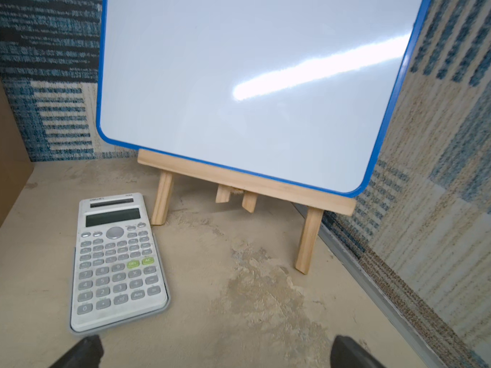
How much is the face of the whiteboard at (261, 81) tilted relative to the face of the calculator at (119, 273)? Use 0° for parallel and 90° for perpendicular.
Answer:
67°
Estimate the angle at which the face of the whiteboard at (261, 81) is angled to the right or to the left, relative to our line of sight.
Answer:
4° left
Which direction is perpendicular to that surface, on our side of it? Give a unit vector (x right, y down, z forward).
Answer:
[-0.11, 0.10, -0.99]
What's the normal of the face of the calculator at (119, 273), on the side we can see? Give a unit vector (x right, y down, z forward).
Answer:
[0.18, -0.85, -0.50]
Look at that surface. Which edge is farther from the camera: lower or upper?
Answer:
upper
